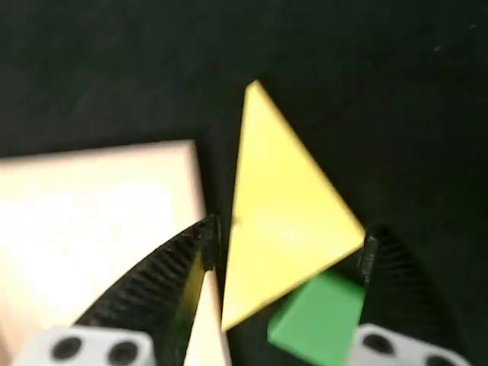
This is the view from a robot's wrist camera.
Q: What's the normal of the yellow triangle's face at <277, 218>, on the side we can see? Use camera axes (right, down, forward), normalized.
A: [-0.08, 0.38, -0.92]
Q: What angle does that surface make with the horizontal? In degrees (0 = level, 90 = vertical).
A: 2 degrees.
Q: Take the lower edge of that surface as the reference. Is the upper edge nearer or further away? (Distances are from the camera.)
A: Nearer.
